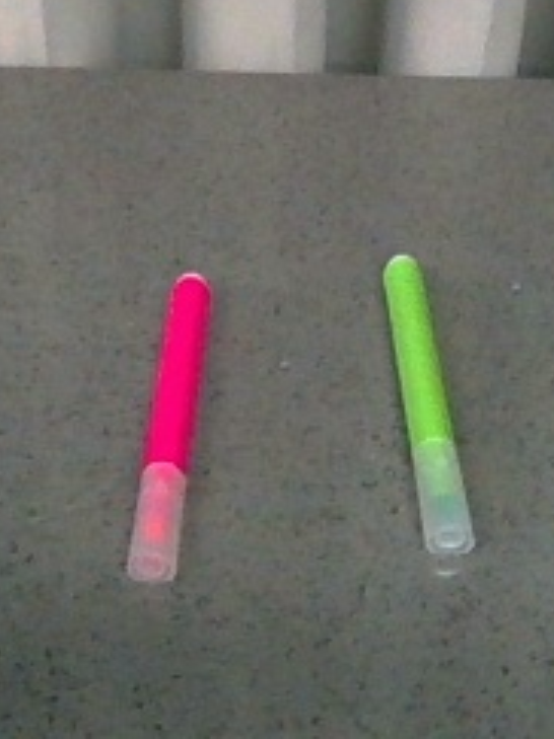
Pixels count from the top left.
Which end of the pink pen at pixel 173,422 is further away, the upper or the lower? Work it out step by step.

Ends: lower 148,581; upper 196,274
Axis, upper to lower (right, down, forward): [-0.06, 0.71, -0.70]
Result: The upper end.

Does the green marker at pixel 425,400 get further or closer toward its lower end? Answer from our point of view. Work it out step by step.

Ends: lower 451,555; upper 400,256
Axis, upper to lower (right, down, forward): [0.02, 0.70, -0.71]
Result: Closer.

